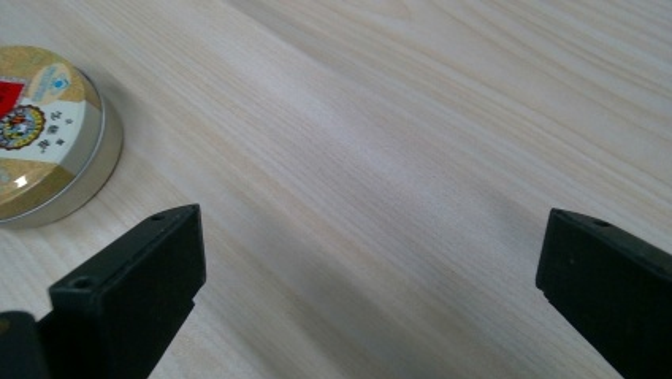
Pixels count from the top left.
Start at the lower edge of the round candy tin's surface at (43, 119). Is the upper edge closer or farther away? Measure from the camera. farther away
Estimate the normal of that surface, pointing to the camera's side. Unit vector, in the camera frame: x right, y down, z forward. (-0.03, -0.32, -0.95)
